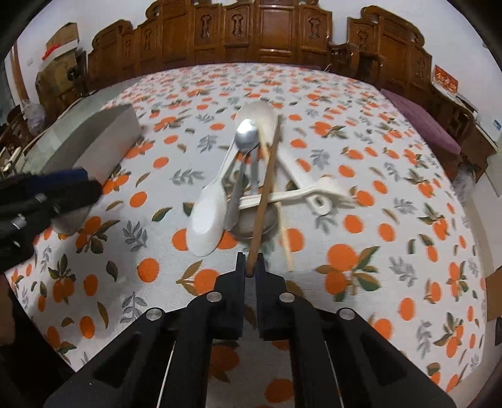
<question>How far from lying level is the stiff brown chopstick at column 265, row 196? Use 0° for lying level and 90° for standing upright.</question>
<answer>1°</answer>
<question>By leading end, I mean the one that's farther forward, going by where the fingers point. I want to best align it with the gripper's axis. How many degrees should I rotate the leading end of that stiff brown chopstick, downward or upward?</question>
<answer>turn it downward by 40°</answer>
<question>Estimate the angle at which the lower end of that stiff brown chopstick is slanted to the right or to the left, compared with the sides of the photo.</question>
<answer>to the left by 12°</answer>
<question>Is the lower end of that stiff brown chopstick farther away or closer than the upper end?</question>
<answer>closer</answer>
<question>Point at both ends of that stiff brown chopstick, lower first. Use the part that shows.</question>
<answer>column 247, row 276 and column 280, row 115</answer>
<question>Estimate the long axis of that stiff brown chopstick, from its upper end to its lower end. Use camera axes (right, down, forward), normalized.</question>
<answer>x=-0.20, y=0.77, z=-0.60</answer>
